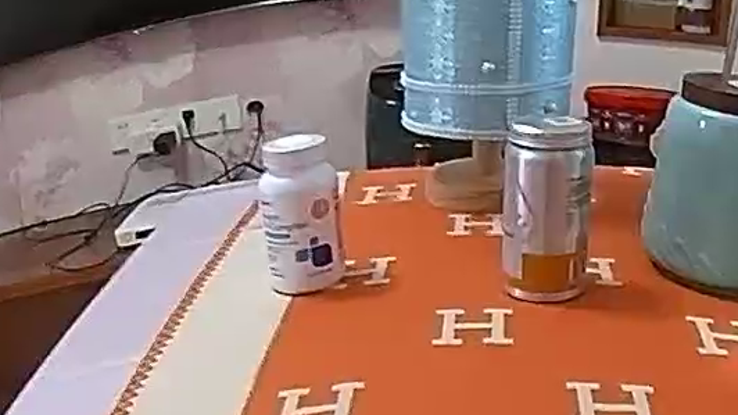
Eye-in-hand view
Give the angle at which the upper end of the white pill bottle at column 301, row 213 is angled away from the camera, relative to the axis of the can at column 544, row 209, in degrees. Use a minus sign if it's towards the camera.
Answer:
1
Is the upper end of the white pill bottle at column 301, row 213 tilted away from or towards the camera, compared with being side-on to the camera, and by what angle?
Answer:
towards the camera by 13°
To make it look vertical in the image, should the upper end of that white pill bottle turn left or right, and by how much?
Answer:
turn it right by 4°
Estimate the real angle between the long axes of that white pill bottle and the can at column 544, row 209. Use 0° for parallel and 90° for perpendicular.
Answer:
2°
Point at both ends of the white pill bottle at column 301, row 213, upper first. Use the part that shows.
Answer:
column 296, row 133 and column 308, row 293
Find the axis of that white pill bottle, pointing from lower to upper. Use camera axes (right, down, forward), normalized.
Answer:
x=-0.06, y=-0.97, z=-0.22
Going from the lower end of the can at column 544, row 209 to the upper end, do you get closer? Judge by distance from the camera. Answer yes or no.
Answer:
yes
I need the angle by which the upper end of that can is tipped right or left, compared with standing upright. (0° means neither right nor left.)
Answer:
right by 1°
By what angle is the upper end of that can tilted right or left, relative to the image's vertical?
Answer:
right by 3°
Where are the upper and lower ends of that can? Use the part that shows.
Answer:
column 550, row 116 and column 539, row 303
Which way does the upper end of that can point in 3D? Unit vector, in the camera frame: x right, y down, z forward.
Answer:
x=-0.05, y=-0.97, z=-0.24
